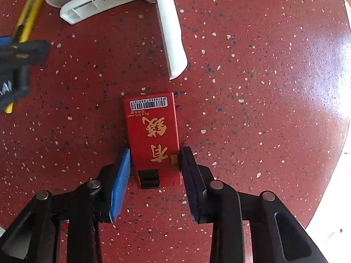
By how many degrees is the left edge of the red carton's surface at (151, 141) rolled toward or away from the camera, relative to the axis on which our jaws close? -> 0 degrees
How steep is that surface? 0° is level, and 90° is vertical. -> 1 degree
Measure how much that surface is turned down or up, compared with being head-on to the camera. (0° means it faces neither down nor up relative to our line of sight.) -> 18 degrees down
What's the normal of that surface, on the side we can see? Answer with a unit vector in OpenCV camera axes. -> x=0.11, y=0.25, z=-0.96
